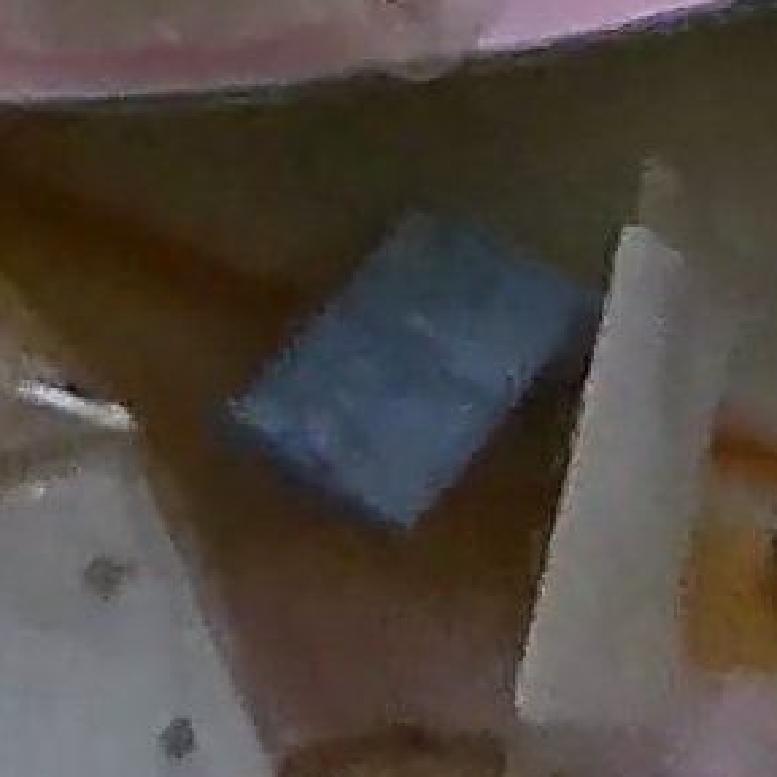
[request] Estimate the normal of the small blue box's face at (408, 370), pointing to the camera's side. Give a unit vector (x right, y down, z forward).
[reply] [0.26, -0.05, -0.96]
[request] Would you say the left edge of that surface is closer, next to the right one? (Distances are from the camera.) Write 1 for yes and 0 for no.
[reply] 1
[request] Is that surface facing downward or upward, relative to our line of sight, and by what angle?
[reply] Up by 4°.
